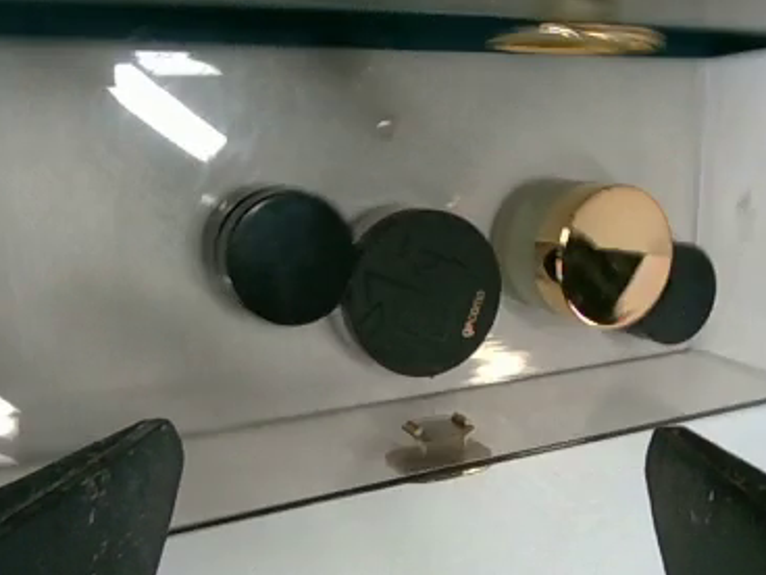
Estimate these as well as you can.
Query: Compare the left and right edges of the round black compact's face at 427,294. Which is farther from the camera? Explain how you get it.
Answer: Normal (right, down, forward): x=0.40, y=0.14, z=-0.91
Result: right
